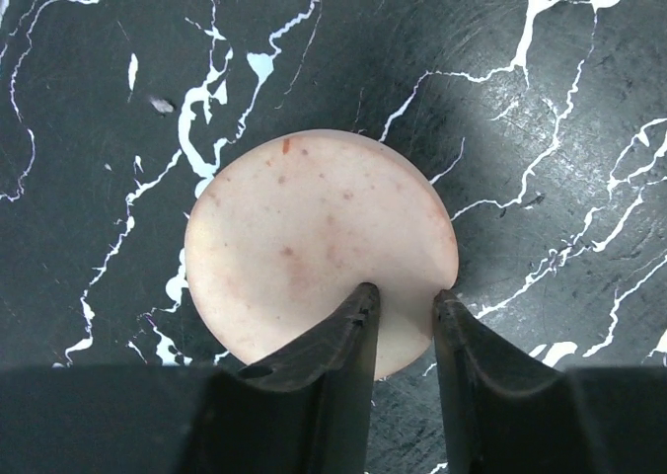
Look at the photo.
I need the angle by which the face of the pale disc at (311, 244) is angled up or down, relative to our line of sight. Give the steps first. Normal (right, down, forward): (-0.20, 0.37, -0.91)
Result: 24° down
